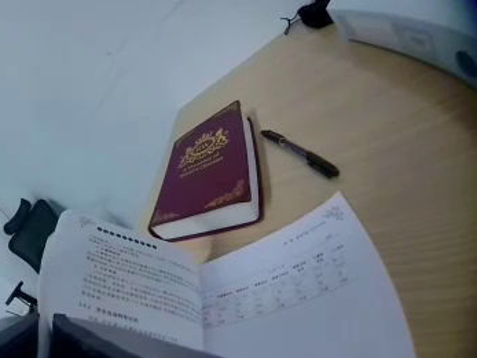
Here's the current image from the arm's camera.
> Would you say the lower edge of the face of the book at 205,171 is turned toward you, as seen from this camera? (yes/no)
yes
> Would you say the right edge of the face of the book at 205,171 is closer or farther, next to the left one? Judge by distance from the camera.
closer
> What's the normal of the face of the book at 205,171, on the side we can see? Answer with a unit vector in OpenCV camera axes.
x=-0.47, y=-0.64, z=-0.61
